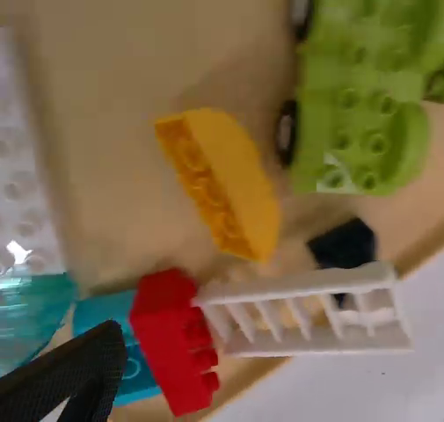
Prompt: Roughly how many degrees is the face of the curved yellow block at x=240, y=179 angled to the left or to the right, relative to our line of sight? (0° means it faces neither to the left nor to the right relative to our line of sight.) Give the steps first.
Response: Normal (right, down, forward): (0.56, -0.11, -0.82)
Result: 38 degrees right.

